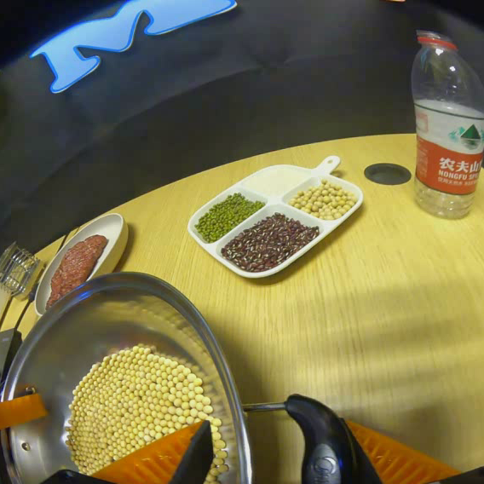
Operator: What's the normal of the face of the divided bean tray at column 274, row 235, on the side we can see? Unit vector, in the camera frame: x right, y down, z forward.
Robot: (-0.39, -0.68, -0.62)
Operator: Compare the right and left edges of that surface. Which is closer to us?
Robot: The right edge.
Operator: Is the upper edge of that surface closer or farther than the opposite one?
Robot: Farther.
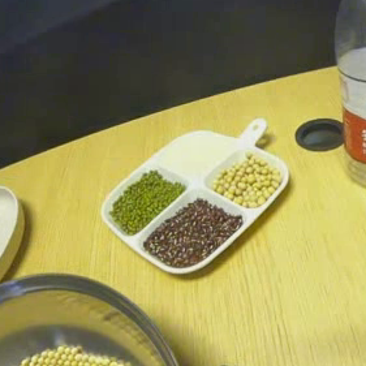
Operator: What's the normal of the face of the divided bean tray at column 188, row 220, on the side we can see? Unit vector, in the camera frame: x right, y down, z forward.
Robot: (-0.37, -0.68, -0.63)
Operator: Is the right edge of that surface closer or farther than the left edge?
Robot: Closer.
